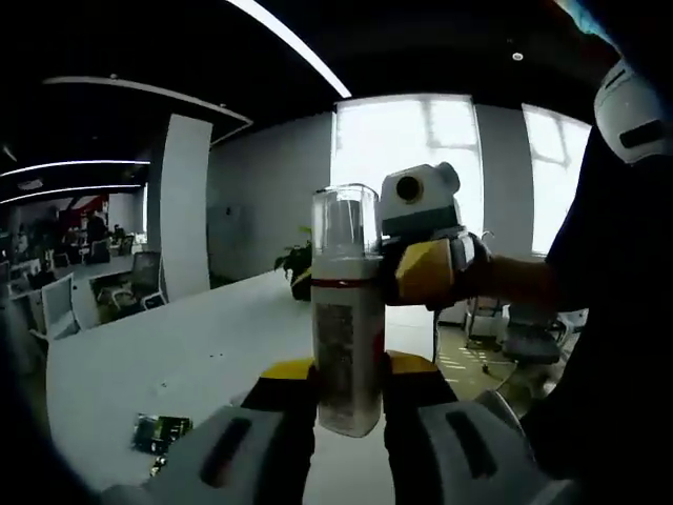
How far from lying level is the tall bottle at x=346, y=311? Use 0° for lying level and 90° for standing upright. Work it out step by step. Ends: upper x=342, y=184; lower x=350, y=436
Axis, lower to upper (right, down, forward): [-0.04, -1.00, 0.05]
Up: [0.02, -0.99, -0.17]
Result: 77 deg
